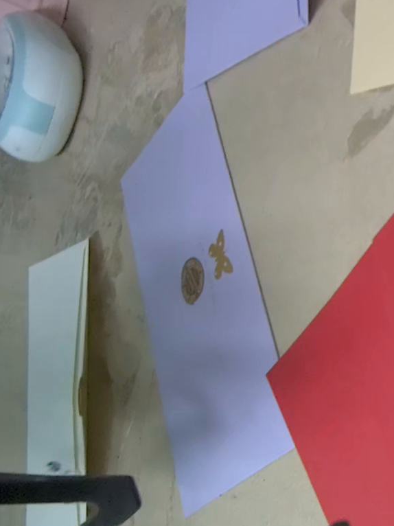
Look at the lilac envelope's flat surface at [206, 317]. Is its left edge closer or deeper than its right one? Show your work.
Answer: Normal (right, down, forward): (-0.89, -0.09, -0.45)
Result: Deeper.
